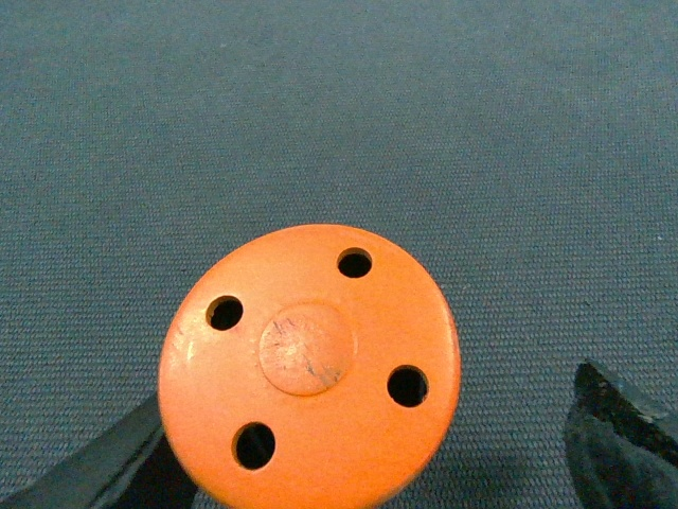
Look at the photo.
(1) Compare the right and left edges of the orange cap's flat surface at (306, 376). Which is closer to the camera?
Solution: the right edge
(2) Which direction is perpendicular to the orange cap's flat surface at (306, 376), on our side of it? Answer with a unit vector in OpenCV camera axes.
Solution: (-0.08, -0.39, -0.92)
